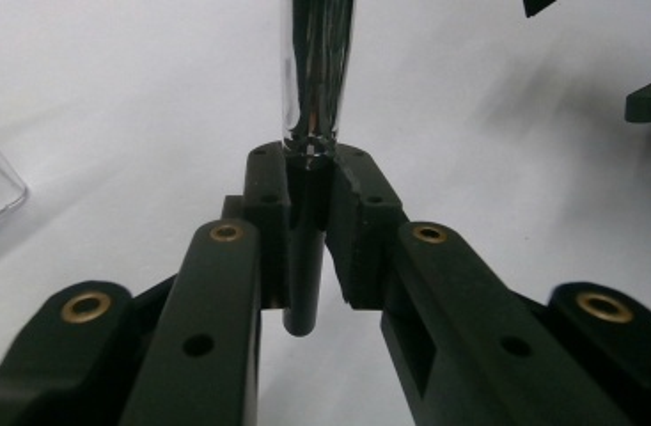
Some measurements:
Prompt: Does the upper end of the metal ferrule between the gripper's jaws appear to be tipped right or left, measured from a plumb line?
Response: Left

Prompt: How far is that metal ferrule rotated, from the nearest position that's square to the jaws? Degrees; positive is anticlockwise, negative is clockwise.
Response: 0

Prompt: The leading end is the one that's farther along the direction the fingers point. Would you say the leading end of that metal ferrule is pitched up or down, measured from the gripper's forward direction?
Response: Down

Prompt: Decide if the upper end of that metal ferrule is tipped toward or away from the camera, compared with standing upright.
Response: Away from the camera

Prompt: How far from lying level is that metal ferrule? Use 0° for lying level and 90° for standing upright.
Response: 63°

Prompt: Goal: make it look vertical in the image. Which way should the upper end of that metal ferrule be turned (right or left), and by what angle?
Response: Turn it left by 2°

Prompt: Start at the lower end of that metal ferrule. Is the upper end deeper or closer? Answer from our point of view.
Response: Closer

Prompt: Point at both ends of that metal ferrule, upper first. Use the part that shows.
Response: 315,0 and 309,167

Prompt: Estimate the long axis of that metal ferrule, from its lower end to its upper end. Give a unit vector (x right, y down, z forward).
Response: x=0.06, y=-0.84, z=-0.54

